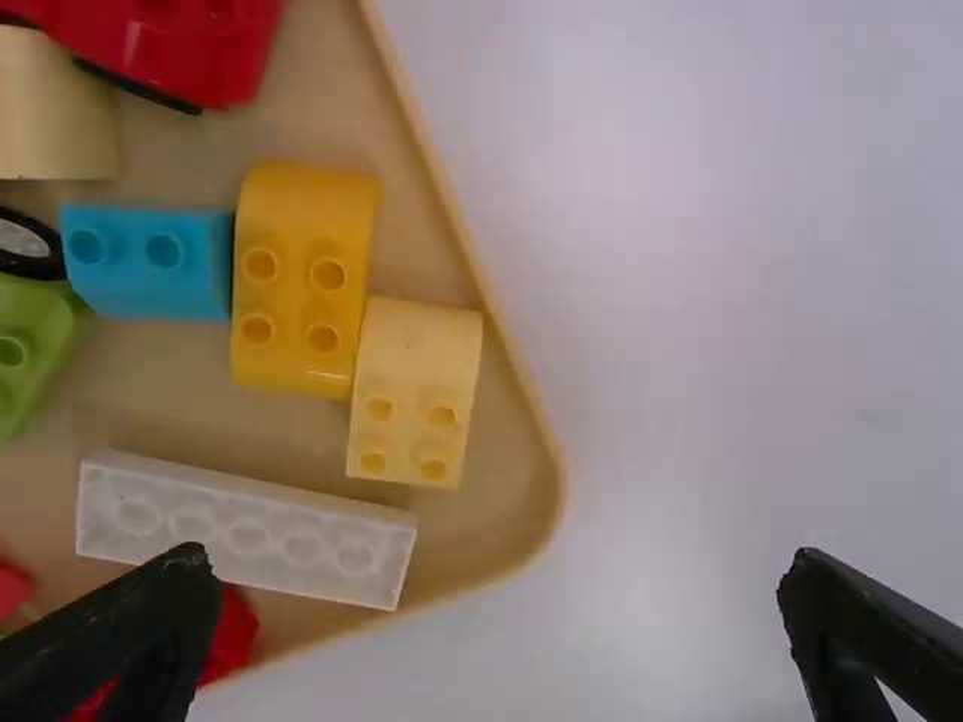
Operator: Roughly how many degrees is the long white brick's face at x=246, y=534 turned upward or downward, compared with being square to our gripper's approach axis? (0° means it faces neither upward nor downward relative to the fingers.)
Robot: 8° upward
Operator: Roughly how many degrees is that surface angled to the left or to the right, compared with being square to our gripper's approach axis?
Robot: 4° to the right
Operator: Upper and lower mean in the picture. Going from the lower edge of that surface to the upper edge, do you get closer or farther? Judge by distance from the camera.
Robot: closer
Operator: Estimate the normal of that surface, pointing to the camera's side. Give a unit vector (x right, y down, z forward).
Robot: (0.05, 0.30, -0.95)
